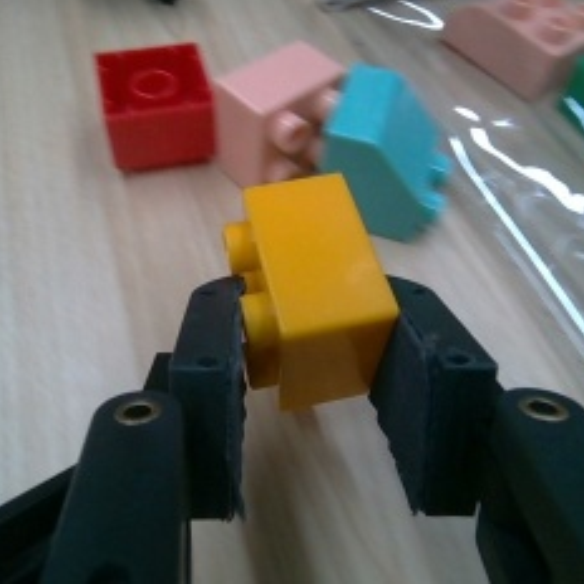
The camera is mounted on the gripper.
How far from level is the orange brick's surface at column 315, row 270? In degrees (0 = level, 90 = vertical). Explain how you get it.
Normal (right, down, forward): [0.03, -0.49, -0.87]
Up: [0.07, -0.55, -0.83]
Result: 5°.
